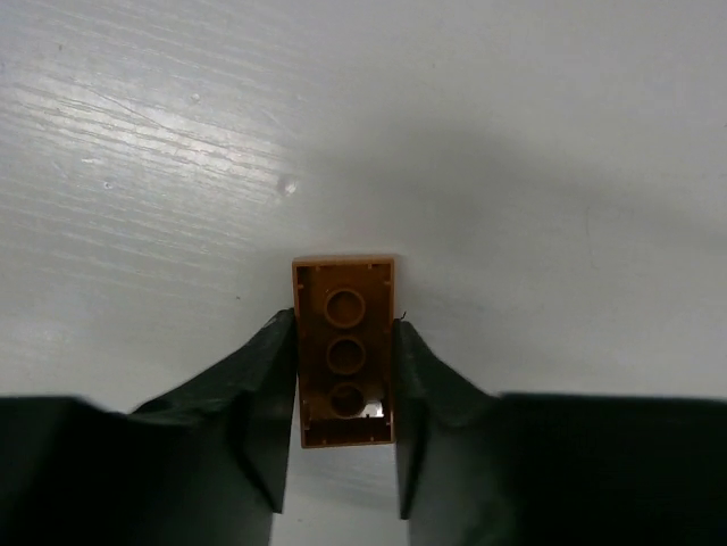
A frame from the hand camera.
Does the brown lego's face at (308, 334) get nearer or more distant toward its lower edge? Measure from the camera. more distant
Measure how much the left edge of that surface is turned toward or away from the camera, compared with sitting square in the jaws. 4° toward the camera
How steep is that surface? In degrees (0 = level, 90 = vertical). 3°
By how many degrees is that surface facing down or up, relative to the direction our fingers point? 41° up
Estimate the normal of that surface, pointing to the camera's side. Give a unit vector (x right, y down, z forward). (0.06, 0.16, -0.99)
